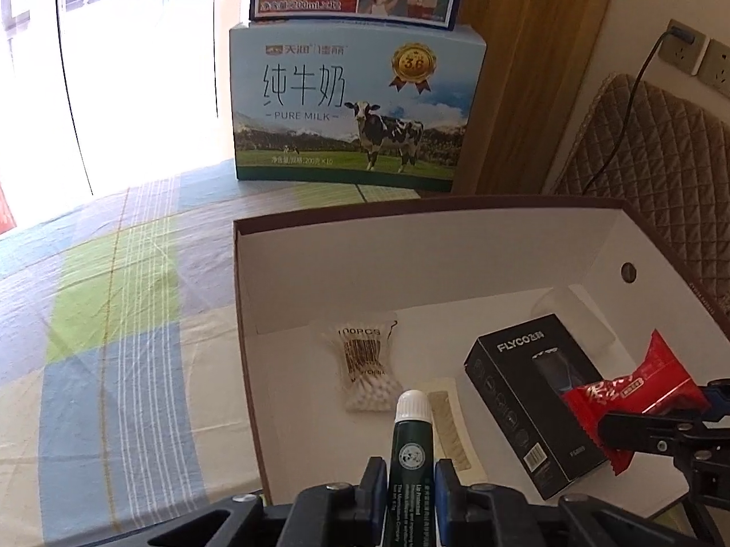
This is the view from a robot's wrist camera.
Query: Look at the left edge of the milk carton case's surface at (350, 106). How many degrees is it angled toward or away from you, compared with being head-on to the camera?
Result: Away from me by 5 deg
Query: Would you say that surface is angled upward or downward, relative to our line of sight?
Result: Downward
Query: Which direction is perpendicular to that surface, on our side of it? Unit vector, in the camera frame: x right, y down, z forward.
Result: (-0.05, 0.66, -0.75)
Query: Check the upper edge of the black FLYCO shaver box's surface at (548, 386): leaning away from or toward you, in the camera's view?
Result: Away from me
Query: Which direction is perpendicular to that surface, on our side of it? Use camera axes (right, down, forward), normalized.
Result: (0.04, -0.73, -0.69)
